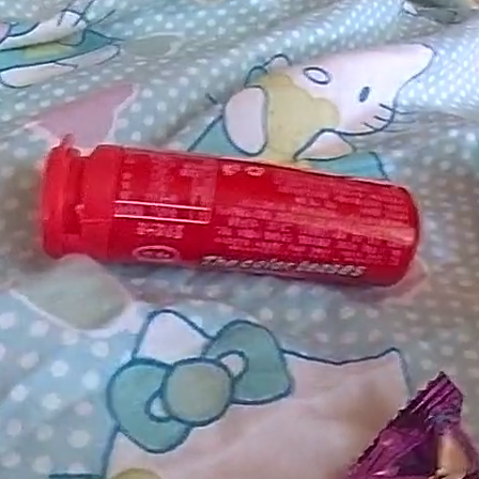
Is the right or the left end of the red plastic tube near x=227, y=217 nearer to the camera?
Left
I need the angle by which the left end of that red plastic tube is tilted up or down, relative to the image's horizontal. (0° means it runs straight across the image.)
Up by 8°
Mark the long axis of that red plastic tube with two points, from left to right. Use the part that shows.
x=37, y=197 and x=417, y=250
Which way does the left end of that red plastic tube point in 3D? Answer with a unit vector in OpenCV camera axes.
[-0.97, -0.15, -0.16]
